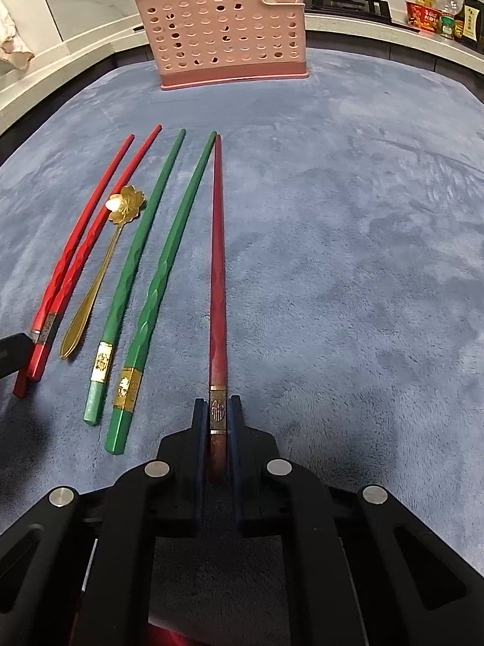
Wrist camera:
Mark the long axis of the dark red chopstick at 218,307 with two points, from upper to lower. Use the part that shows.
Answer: 217,135 and 218,481
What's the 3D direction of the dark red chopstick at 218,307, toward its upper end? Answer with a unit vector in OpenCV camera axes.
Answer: [-0.04, -0.88, 0.47]
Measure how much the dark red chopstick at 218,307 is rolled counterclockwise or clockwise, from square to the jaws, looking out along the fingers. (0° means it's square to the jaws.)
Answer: 0 degrees.
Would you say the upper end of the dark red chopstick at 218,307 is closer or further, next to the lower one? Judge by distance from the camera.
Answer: Further.
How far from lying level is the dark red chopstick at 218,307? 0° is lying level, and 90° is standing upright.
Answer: 1 degree.
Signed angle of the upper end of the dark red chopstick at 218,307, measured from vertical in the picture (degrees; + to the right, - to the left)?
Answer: 0
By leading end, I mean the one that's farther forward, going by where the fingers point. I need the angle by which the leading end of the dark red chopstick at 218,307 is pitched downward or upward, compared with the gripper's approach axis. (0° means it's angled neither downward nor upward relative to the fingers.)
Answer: Up by 49 degrees.
